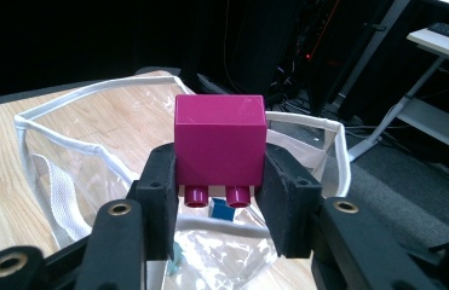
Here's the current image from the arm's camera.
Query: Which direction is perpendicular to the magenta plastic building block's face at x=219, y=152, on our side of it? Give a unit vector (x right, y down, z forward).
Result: x=0.09, y=0.22, z=-0.97
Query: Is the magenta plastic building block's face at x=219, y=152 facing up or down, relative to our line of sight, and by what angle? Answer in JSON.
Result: {"direction": "down", "degrees": 14}
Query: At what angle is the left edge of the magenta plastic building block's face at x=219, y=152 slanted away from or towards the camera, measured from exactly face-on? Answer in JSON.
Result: {"direction": "towards", "degrees": 4}
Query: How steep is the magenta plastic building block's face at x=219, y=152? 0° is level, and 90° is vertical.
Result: 61°
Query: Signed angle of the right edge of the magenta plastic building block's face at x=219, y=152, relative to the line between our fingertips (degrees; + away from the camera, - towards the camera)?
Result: -1
